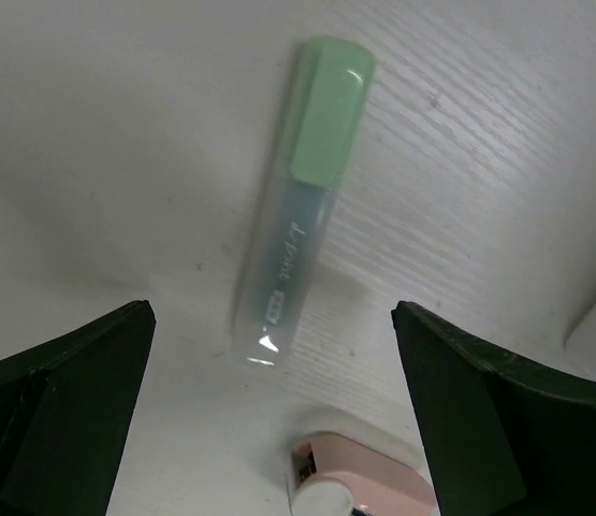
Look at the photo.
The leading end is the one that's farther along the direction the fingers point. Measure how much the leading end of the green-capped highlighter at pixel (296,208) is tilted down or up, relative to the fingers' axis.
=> 61° up.
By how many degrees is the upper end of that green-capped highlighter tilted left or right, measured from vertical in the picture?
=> 15° right.
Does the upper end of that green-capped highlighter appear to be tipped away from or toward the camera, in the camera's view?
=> Toward.
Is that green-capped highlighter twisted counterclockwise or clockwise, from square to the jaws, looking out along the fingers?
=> Clockwise.
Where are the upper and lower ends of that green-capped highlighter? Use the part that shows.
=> (342,39) and (253,362)
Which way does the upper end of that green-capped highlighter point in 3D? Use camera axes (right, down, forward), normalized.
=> (0.26, -0.90, -0.34)
